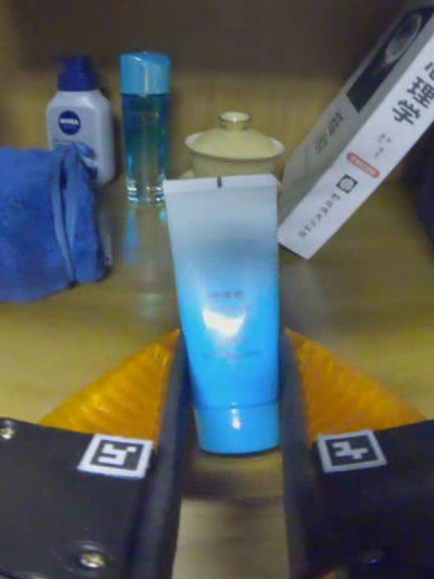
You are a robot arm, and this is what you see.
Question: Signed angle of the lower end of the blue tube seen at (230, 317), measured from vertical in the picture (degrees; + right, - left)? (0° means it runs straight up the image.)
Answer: 4

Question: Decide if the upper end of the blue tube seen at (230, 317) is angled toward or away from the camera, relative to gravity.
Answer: Away from the camera

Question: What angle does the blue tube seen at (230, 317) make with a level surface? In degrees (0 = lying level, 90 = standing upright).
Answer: 59 degrees

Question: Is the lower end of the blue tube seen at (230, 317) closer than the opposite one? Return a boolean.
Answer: False

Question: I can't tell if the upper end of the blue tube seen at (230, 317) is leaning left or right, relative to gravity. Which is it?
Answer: Left

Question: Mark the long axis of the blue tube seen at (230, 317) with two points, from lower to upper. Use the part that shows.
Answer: (240, 455) and (221, 175)

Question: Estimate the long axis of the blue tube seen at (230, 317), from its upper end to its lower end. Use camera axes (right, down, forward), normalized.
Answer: [0.05, 0.98, 0.21]

